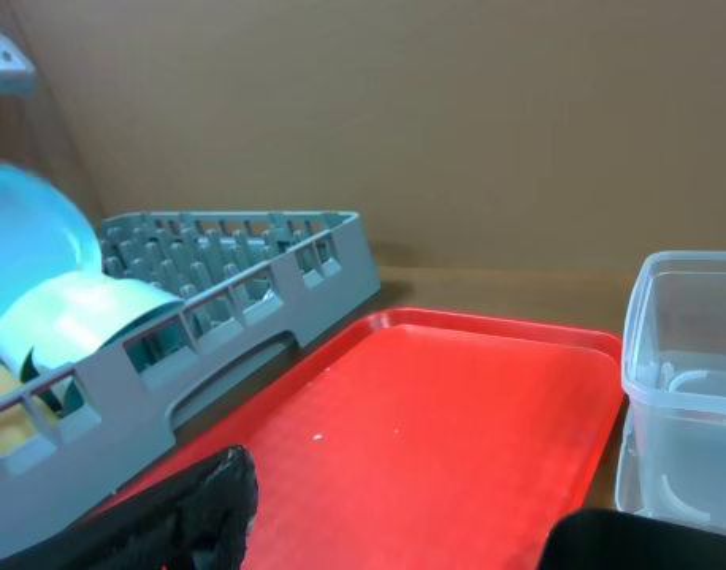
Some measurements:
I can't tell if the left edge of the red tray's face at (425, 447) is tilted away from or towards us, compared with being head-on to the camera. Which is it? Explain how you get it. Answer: Normal (right, down, forward): (-0.23, -0.90, -0.37)
Result: away from us
